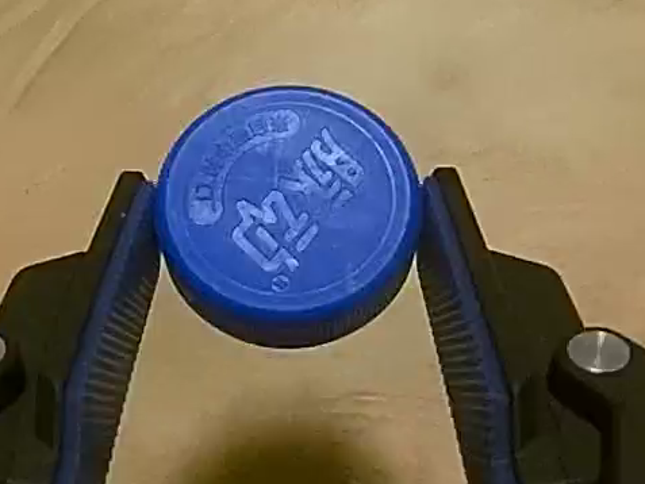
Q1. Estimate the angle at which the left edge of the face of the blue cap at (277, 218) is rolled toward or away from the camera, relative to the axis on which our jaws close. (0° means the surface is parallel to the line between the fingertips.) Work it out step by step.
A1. Normal (right, down, forward): [0.03, -0.40, -0.92]
Line between the fingertips: [1.00, -0.01, 0.05]
Result: away from the camera by 1 deg

